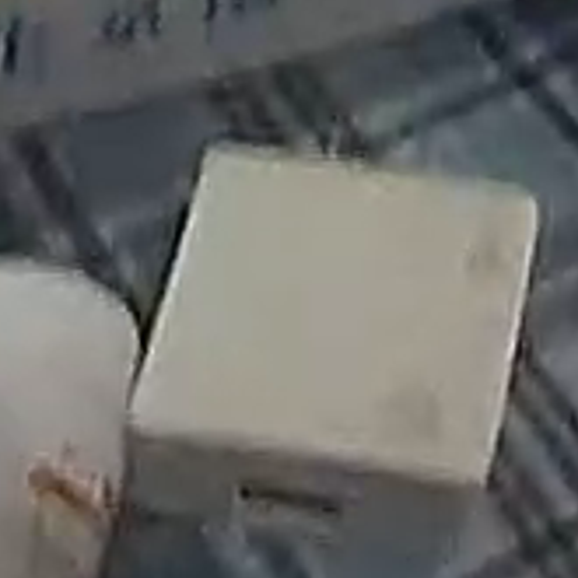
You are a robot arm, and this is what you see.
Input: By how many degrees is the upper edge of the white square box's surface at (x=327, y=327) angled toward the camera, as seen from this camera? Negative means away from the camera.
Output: -37
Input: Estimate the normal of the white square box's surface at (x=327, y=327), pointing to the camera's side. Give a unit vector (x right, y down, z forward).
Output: x=0.14, y=-0.60, z=-0.78
